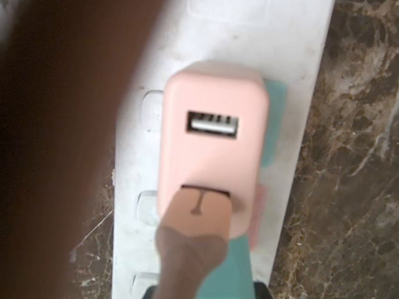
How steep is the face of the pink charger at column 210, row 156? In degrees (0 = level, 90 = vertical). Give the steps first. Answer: Normal (right, down, forward): [-0.10, 0.29, -0.95]
Up: [-0.01, 0.36, -0.93]
Result: 7 degrees
